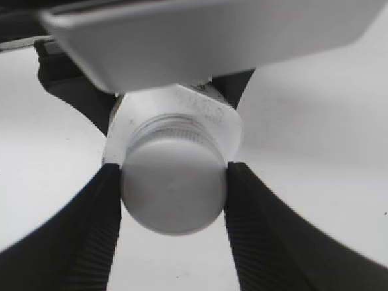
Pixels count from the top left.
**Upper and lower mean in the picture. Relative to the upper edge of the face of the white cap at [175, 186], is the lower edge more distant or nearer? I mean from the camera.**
More distant.

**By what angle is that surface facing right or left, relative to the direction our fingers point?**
Left by 4°.

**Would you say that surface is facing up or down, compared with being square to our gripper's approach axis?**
Up.

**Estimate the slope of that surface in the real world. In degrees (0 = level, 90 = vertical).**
10°.

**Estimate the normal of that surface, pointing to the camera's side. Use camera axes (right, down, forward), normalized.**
x=0.01, y=0.28, z=-0.96

